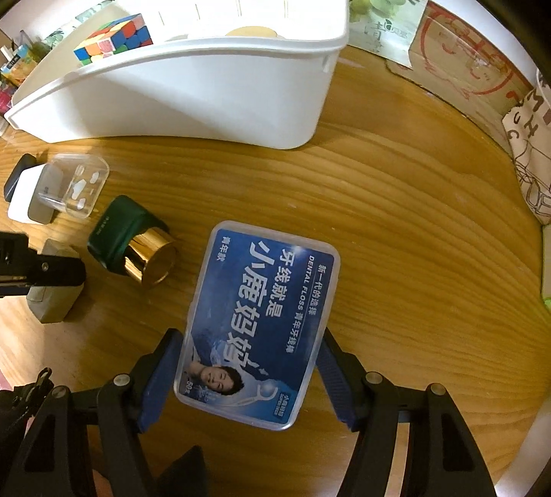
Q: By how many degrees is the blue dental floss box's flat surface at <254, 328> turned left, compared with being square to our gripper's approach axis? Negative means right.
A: 7
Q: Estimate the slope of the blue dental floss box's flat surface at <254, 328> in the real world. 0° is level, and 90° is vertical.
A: 1°
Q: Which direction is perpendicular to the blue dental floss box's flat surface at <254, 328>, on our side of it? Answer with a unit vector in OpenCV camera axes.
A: (0.01, -0.21, -0.98)
